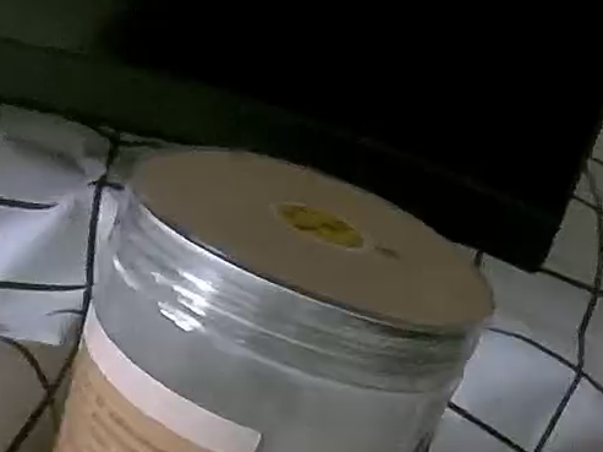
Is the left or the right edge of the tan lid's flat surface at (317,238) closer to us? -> left
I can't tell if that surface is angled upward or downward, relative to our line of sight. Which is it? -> up
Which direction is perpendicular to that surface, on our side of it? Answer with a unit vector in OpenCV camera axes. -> [0.35, -0.86, -0.36]
